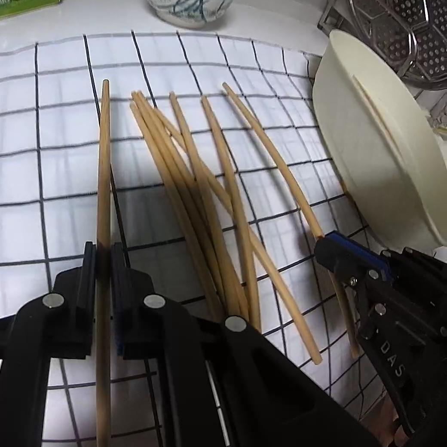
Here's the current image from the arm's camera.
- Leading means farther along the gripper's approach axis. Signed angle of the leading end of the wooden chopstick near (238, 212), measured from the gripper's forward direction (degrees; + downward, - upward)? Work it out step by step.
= Ends: upper (203, 95); lower (255, 332)
Axis, lower to upper (right, down, forward): [-0.20, -0.95, 0.25]
Fingers: [-0.43, -0.40, 0.81]
Result: -48
